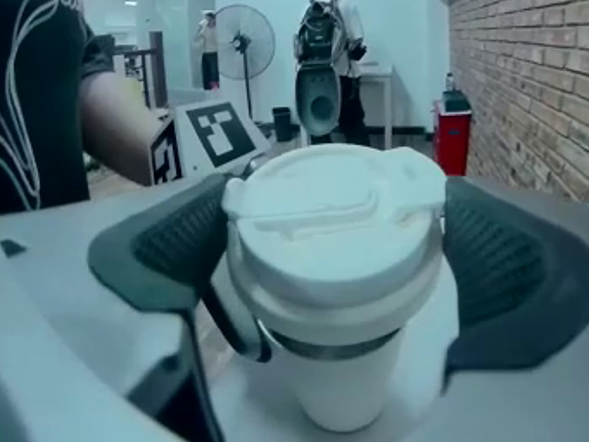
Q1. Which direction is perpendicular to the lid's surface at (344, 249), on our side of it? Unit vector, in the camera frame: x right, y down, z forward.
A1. (-0.18, -0.51, -0.84)

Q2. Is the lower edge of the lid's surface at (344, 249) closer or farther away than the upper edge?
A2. closer

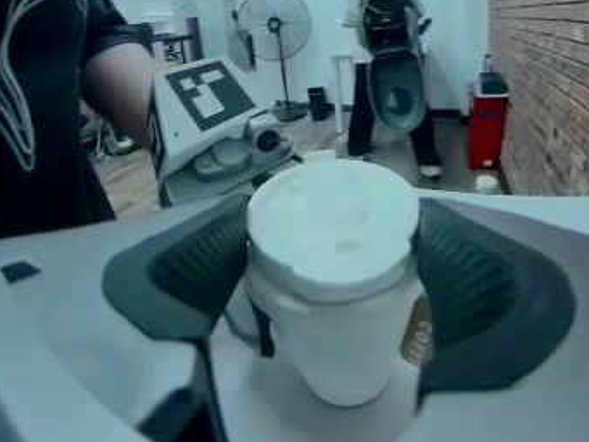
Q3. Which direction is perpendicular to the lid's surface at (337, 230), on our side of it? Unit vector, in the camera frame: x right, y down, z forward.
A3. (-0.17, -0.47, -0.87)

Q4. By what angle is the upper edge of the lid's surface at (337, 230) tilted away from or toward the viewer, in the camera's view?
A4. 26° away from the viewer

